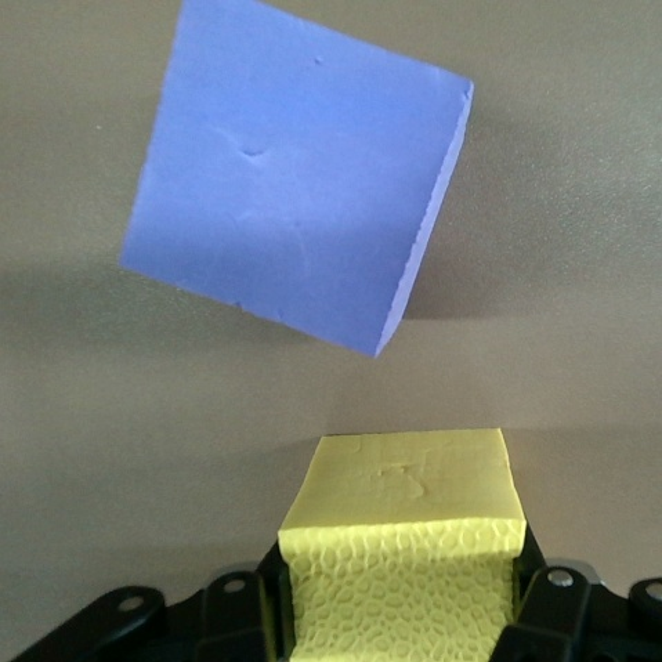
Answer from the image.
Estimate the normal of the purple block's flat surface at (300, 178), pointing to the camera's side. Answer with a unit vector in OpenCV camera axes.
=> [-0.19, 0.17, -0.97]
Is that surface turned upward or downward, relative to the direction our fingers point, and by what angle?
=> downward by 3 degrees
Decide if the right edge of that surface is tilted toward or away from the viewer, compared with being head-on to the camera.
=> toward the viewer
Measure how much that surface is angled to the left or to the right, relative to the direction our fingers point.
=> 0 degrees
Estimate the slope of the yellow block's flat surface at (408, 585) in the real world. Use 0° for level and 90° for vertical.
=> 5 degrees
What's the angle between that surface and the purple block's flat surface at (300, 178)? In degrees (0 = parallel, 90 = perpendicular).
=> 5 degrees
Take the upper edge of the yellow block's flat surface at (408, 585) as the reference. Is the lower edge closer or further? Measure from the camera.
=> further
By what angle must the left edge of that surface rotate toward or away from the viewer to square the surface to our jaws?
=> turn it away from the viewer by 3 degrees
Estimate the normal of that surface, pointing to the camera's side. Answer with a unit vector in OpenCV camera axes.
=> [-0.16, 0.09, -0.98]
